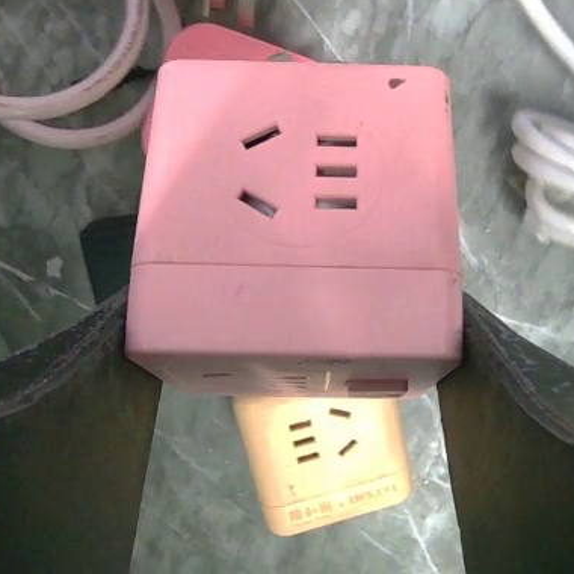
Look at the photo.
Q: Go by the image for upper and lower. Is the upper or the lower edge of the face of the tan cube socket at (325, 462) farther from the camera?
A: Lower.
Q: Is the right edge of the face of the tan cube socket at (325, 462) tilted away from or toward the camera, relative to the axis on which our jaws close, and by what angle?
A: 9 deg away.
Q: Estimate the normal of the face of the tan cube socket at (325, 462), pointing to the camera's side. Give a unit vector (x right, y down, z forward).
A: (0.09, 0.27, -0.96)
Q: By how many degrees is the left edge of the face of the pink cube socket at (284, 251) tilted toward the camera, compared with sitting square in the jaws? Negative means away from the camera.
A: -1
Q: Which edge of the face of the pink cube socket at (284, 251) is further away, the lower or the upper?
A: Upper.
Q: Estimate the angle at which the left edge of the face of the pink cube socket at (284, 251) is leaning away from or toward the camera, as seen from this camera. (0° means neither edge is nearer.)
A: 5 deg away.
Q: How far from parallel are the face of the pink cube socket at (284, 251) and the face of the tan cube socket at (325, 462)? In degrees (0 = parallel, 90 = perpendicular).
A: 33 deg.
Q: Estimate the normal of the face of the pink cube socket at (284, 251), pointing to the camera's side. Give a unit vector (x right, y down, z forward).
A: (-0.08, -0.28, -0.96)
